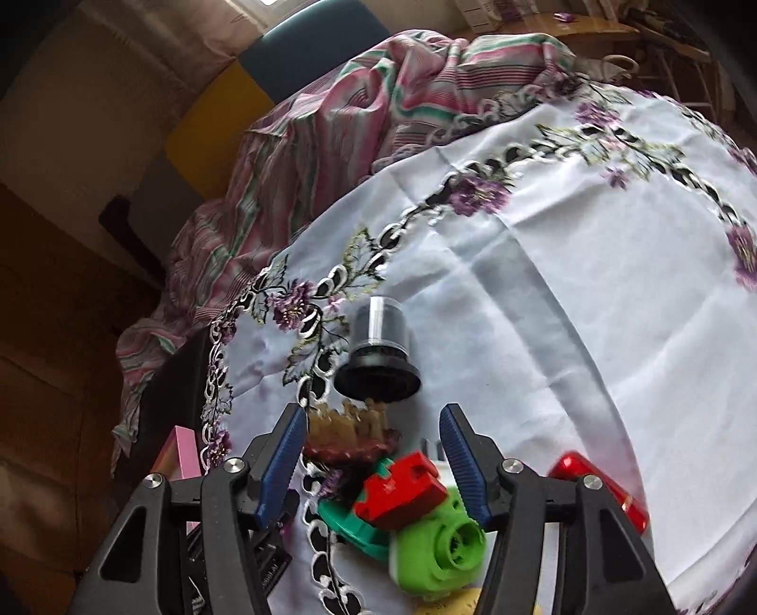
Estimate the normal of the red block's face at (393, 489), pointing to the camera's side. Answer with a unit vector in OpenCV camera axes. [-0.64, -0.75, -0.17]
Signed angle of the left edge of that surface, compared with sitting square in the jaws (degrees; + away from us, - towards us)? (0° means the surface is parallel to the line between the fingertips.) 41
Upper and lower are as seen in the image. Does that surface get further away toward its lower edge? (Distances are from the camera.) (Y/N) N
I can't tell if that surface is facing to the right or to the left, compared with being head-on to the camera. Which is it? left
